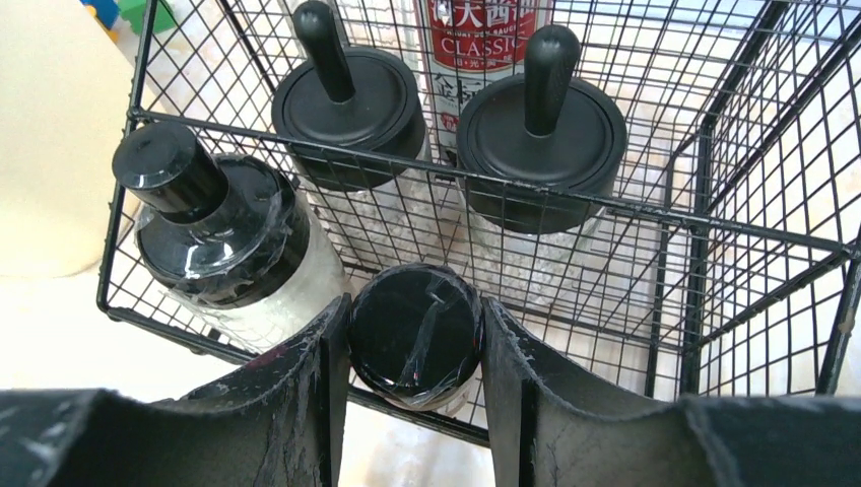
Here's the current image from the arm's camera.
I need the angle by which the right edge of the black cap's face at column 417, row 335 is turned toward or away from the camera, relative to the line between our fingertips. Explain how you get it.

Normal (right, down, forward): [-0.05, -0.34, -0.94]
Line between the fingertips: [1.00, 0.01, 0.01]
Result: Toward by 4 deg.

